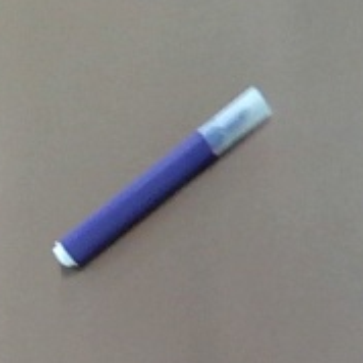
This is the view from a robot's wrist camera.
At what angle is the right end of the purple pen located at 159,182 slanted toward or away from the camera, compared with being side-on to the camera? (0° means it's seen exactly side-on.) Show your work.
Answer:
Ends: right 266,99; left 58,262
Axis, left to right (right, down, forward): (0.80, -0.60, 0.07)
Result: 3 deg away
